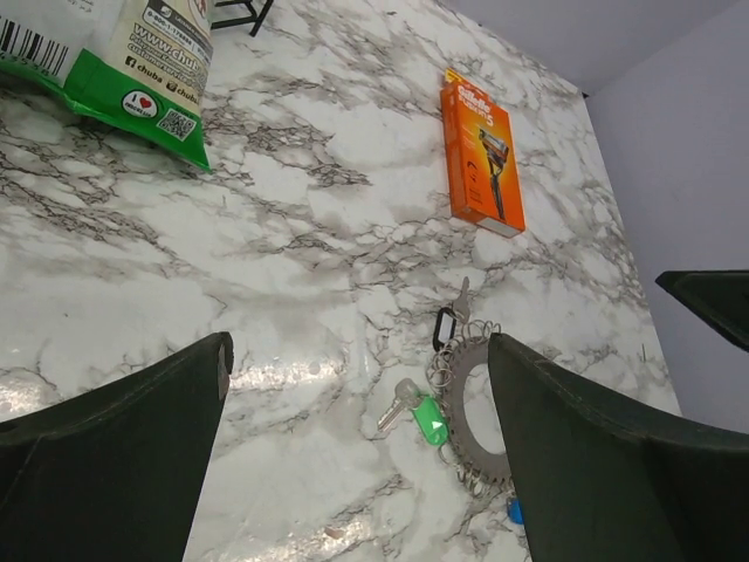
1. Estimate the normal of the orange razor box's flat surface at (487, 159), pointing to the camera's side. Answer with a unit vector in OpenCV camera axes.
[0.59, -0.31, -0.74]
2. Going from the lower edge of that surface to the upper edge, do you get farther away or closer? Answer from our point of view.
Farther away.
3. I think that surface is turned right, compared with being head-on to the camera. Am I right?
Yes.
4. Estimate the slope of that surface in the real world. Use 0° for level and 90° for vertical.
0°.
